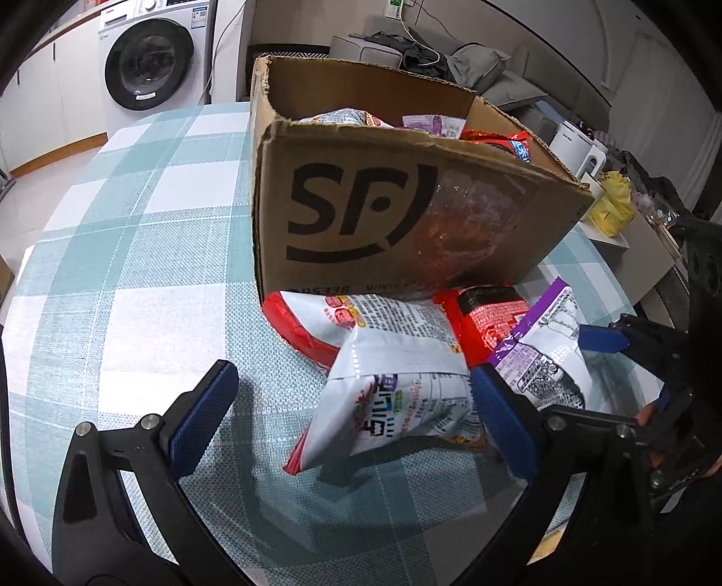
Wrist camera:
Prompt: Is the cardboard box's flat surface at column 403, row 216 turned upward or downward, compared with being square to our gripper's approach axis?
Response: down

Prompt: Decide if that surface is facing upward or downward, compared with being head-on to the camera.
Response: down

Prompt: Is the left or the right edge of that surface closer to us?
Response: left

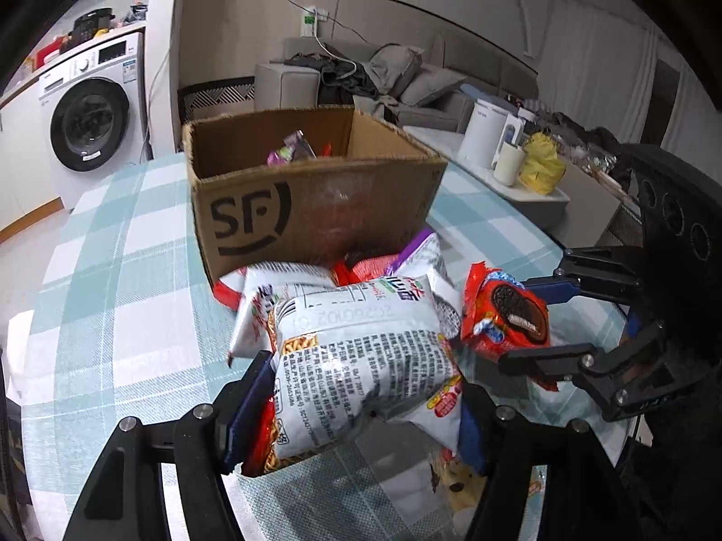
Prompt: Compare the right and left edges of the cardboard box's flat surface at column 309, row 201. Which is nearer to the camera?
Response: left

